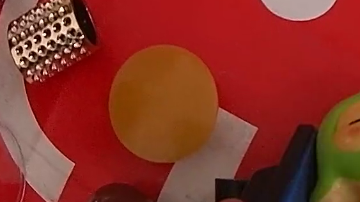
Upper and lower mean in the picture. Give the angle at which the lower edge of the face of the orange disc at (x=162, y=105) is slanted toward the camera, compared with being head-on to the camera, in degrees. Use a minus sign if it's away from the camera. 10
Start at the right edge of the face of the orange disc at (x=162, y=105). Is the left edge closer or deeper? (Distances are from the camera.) Deeper.
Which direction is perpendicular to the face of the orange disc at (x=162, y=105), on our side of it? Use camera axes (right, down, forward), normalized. x=-0.22, y=-0.17, z=-0.96
